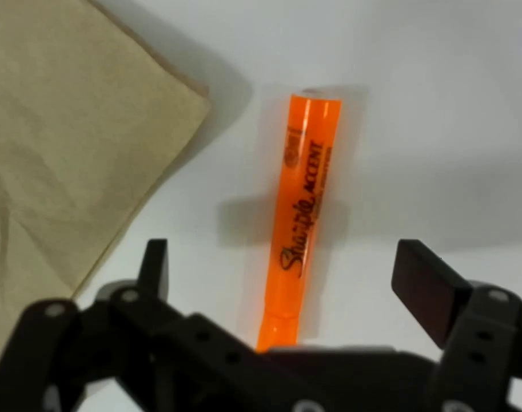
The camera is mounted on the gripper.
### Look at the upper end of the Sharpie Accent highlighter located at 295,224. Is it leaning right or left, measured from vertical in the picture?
Right

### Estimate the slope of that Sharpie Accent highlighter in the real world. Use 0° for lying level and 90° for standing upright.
2°

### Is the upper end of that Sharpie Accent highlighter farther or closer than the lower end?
Closer

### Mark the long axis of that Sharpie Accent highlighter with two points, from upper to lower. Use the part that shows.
317,95 and 273,354

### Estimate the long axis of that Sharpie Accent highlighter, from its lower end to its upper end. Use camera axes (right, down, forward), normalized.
(0.12, -0.92, -0.36)

